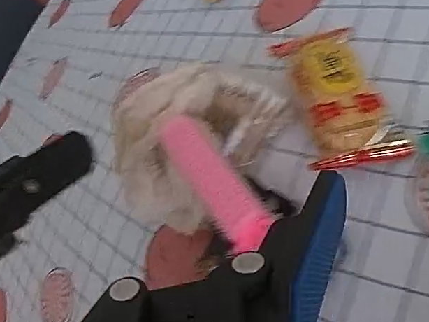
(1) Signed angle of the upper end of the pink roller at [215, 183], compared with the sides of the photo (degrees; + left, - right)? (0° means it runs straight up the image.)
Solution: 37
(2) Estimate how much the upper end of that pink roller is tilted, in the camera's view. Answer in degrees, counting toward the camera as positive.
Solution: -39
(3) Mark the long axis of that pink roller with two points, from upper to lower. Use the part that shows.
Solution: [170, 119] and [263, 244]
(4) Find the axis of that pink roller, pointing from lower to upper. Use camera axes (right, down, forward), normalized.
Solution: (-0.47, -0.61, 0.64)
